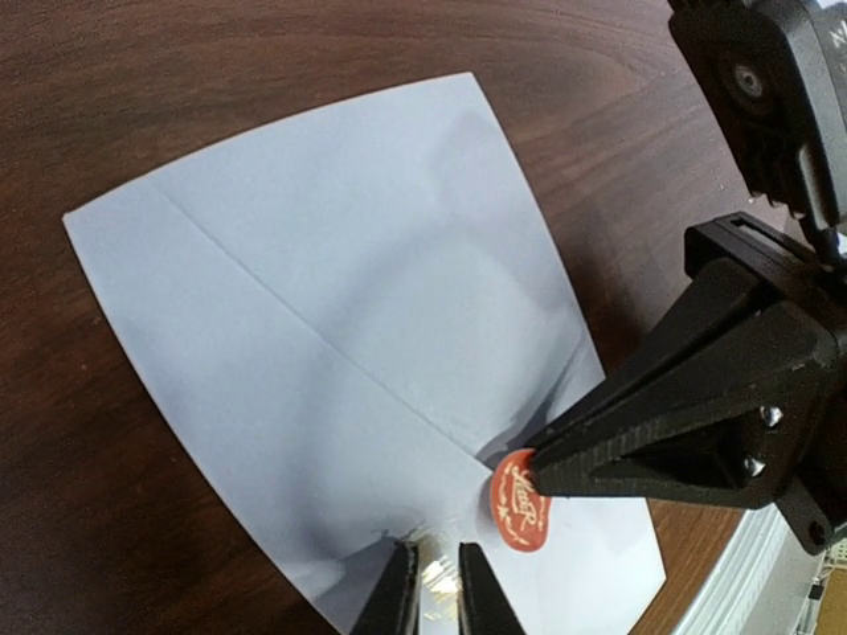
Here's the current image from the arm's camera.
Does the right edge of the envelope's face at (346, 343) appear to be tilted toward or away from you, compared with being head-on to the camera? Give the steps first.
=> Normal (right, down, forward): [0.51, -0.07, -0.86]
Result: away from me
